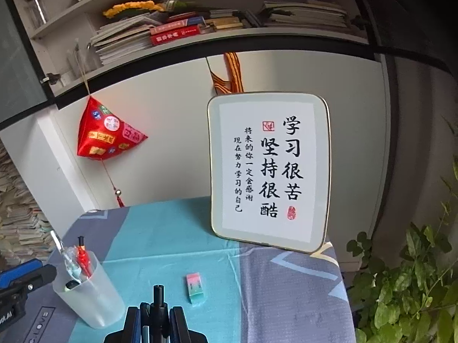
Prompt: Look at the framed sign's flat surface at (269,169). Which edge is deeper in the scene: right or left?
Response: Left.

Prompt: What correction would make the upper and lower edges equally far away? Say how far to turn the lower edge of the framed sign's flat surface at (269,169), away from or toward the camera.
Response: 0°.

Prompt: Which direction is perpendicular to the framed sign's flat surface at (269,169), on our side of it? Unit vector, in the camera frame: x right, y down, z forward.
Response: x=-0.34, y=0.02, z=-0.94

